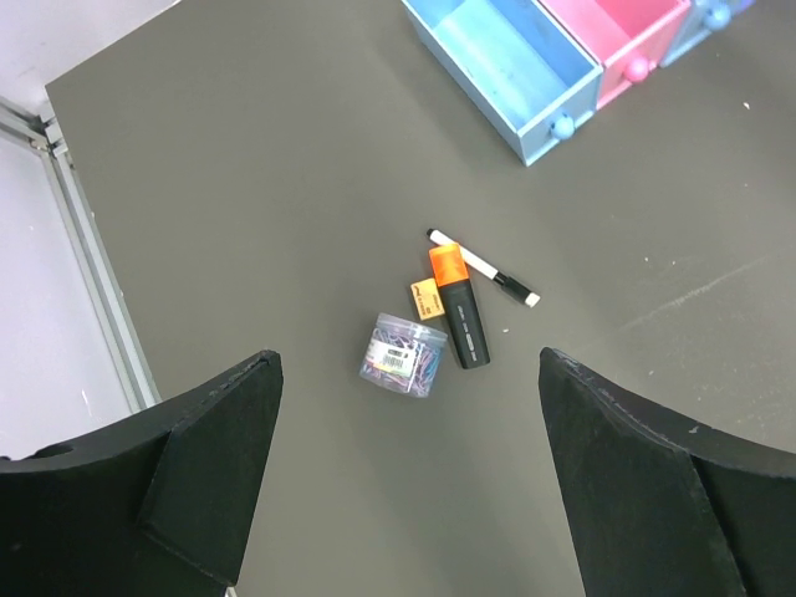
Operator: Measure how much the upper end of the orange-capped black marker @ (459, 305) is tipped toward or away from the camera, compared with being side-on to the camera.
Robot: away by 1 degree
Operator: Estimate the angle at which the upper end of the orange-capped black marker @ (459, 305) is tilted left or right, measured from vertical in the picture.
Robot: left by 16 degrees
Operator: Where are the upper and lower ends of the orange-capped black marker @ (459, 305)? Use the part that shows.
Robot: (442, 245) and (477, 366)
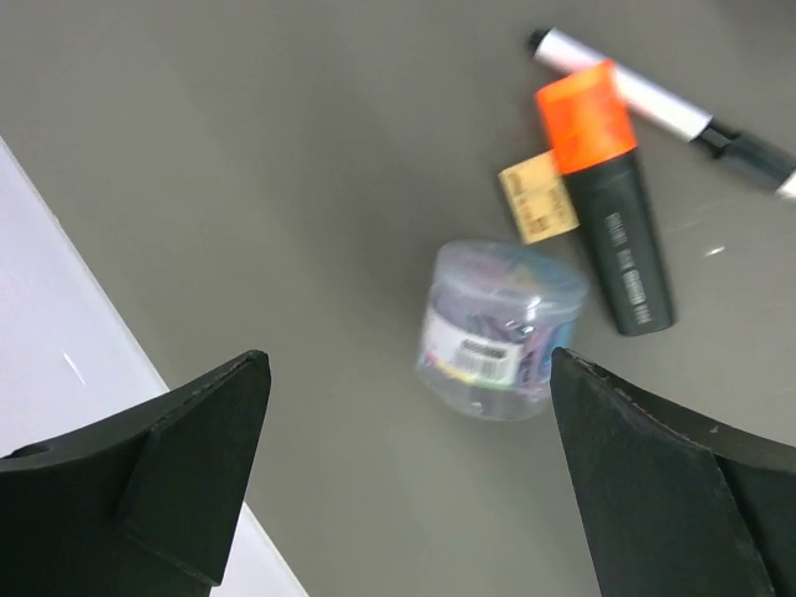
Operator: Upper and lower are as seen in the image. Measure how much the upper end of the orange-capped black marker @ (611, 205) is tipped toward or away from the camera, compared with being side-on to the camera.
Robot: toward by 14 degrees
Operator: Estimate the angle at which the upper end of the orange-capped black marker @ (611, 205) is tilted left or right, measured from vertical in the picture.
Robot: left by 17 degrees
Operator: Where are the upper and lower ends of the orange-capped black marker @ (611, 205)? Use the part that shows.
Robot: (570, 75) and (649, 332)
